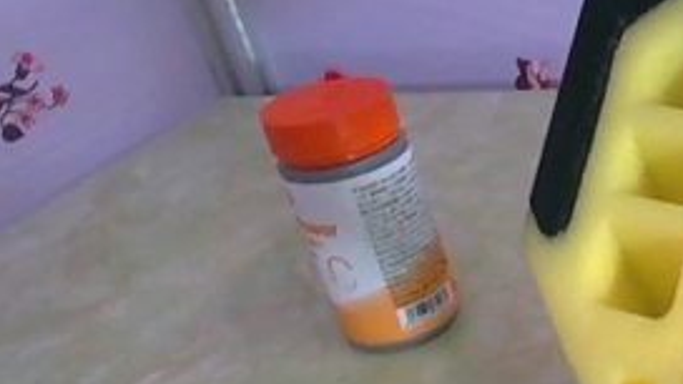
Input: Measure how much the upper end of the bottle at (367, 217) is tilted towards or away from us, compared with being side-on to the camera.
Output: 21 degrees towards us
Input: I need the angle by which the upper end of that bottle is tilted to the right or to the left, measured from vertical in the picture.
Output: 21 degrees to the left
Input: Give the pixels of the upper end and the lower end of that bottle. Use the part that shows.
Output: (317, 82) and (415, 344)
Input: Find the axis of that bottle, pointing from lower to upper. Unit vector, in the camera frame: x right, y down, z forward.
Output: (-0.30, -0.89, -0.33)
